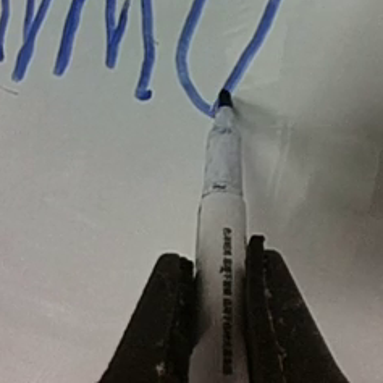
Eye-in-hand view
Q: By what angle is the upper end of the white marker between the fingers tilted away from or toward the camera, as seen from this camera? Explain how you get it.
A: Ends: upper (225, 91); lower (219, 382)
Axis, lower to upper (right, down, forward): (0.06, -0.58, 0.82)
Result: Away by 55°.
